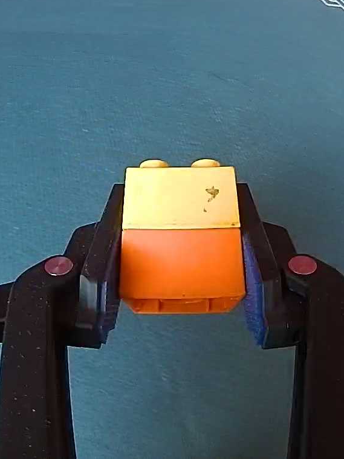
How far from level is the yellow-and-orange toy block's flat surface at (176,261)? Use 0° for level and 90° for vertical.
24 deg.
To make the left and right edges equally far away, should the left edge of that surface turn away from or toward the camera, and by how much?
Turn it toward the camera by 1 deg.
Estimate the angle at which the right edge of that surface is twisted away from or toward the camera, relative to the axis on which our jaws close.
Toward the camera by 1 deg.
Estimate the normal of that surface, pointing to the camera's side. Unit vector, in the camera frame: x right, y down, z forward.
(-0.02, -0.09, -1.00)
